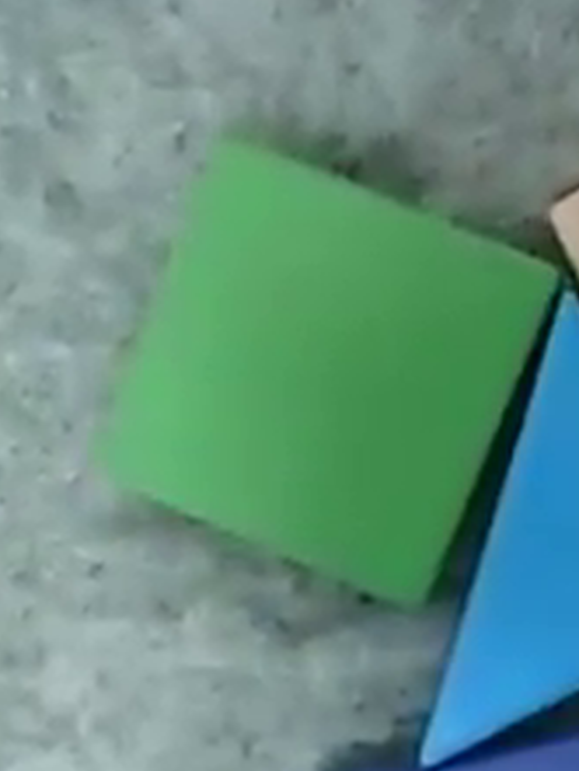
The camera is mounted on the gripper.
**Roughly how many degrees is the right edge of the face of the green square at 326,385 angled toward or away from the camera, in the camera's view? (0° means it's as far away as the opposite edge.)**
9° toward the camera

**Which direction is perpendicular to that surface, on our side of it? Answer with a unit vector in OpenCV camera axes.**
x=-0.17, y=-0.03, z=-0.98

